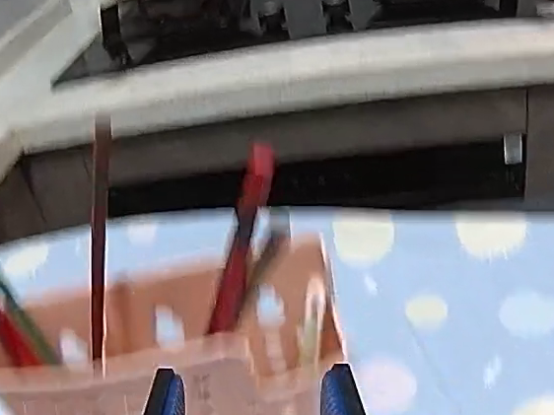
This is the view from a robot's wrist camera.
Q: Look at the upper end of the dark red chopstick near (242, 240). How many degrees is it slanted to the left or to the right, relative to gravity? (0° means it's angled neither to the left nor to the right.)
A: To the right by 21 degrees.
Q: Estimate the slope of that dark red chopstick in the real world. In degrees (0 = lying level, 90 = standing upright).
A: 68 degrees.
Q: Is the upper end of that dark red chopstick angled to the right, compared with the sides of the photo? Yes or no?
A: Yes.
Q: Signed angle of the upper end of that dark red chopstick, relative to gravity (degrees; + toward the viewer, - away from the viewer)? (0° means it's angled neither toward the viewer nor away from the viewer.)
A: 7
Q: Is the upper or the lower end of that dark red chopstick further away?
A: The lower end.
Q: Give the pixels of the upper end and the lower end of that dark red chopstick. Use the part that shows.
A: (265, 144) and (218, 336)
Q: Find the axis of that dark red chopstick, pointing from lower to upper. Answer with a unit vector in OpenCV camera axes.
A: x=0.22, y=-0.77, z=-0.60
